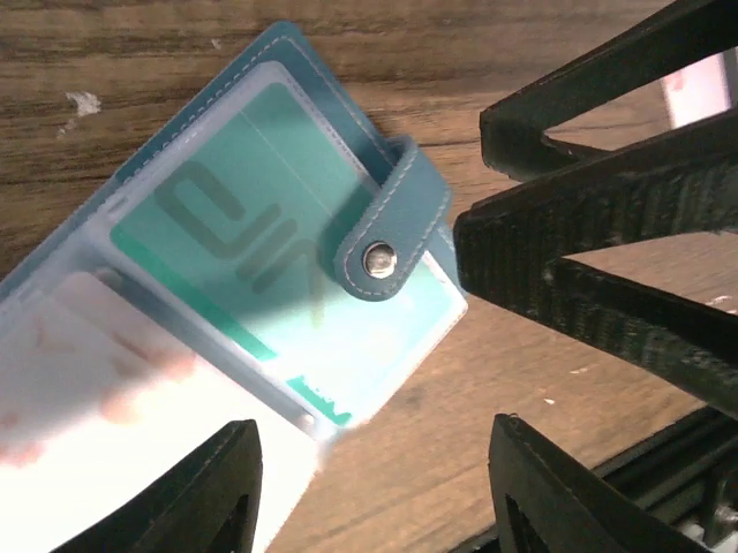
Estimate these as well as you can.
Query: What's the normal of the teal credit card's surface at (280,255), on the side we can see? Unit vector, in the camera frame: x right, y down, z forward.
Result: [0.46, 0.21, -0.86]
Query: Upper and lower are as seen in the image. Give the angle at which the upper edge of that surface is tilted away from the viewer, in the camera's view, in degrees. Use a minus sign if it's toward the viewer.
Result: -10
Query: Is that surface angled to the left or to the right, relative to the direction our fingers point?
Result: right
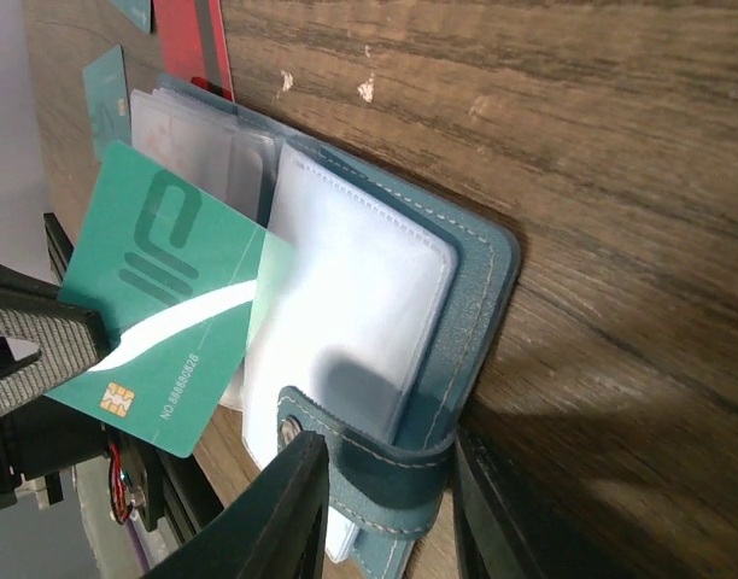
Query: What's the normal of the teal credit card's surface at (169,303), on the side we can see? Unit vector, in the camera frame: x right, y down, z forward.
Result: [-0.03, 0.37, -0.93]
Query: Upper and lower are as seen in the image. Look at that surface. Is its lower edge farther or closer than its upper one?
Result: farther
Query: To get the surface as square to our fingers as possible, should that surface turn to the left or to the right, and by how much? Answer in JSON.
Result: {"turn": "none", "degrees": 0}
